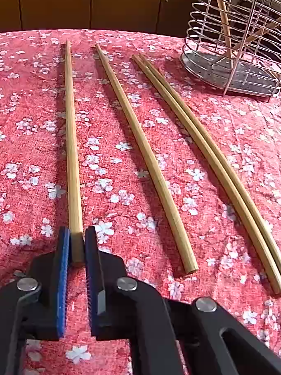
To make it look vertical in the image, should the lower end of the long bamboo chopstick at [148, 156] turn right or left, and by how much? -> turn it 23 degrees left
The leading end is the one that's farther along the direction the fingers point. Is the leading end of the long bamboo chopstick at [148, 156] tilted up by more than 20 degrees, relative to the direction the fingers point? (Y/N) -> Y
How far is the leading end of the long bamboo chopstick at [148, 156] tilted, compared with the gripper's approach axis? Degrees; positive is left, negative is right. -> 10
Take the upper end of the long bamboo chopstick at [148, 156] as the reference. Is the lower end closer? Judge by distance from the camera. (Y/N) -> Y
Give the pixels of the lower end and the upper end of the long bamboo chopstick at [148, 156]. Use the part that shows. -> [191, 272] and [94, 44]
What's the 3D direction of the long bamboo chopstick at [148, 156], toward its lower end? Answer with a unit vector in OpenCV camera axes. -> (0.28, 0.80, -0.52)
